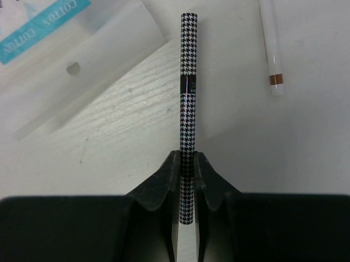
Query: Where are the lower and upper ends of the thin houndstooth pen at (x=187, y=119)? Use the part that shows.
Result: (x=186, y=224) and (x=189, y=13)
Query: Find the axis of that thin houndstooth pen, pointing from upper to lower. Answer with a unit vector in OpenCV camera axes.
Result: [-0.01, 0.99, 0.13]
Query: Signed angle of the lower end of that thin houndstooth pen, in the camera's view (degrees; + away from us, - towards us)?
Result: 6
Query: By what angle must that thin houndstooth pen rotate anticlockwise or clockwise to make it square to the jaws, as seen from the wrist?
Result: turn it anticlockwise by 2°
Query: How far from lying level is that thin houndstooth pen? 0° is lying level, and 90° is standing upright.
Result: 1°
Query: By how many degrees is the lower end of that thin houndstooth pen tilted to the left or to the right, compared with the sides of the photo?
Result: left by 1°
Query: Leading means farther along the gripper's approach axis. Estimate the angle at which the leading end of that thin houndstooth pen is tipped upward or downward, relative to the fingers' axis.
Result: up by 47°
